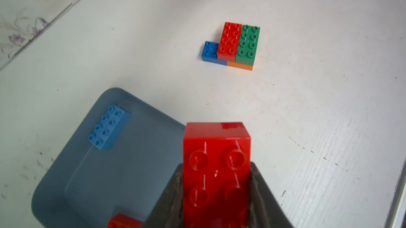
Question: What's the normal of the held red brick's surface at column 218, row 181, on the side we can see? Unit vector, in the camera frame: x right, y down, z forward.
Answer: x=-0.02, y=0.23, z=-0.97

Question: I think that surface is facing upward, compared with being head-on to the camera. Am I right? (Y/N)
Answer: N

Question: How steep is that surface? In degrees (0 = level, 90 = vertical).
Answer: 26 deg

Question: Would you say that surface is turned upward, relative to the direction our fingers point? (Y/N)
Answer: Y

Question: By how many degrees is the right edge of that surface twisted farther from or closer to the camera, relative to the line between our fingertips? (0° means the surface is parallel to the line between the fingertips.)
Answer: farther by 4 deg

